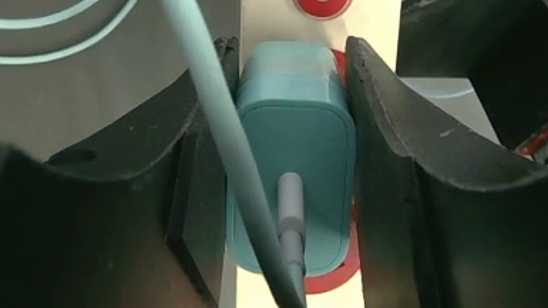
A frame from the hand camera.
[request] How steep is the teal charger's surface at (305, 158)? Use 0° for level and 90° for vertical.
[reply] 42°
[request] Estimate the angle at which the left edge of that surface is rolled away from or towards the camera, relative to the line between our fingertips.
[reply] towards by 3°
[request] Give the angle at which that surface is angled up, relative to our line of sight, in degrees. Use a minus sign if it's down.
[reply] -29
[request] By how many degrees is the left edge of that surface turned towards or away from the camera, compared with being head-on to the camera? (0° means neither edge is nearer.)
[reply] towards by 5°
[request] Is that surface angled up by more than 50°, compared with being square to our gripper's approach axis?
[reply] no
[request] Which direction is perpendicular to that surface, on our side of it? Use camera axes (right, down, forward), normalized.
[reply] x=0.02, y=0.48, z=-0.88
